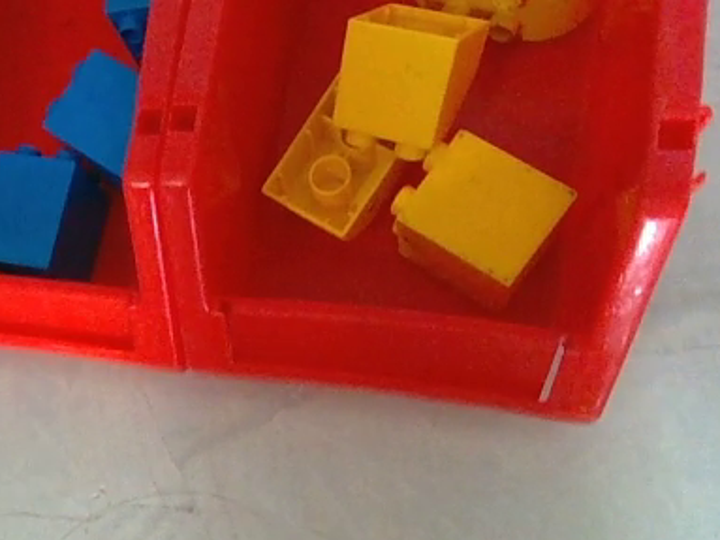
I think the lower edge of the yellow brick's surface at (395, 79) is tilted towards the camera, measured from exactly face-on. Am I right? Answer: Nope
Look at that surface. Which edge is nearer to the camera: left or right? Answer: Right
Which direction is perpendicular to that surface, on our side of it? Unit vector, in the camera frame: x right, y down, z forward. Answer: [-0.32, 0.39, -0.86]
